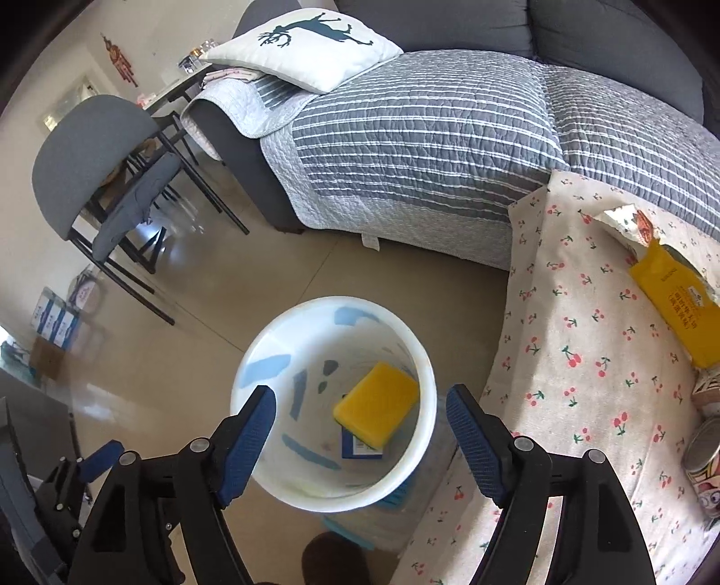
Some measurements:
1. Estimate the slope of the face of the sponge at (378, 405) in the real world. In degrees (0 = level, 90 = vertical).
10°
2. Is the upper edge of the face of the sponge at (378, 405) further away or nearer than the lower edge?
further away
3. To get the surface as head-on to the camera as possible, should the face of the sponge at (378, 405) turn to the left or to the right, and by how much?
turn it to the right by 5°
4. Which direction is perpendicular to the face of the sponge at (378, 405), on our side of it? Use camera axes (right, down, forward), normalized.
x=-0.15, y=-0.54, z=-0.83
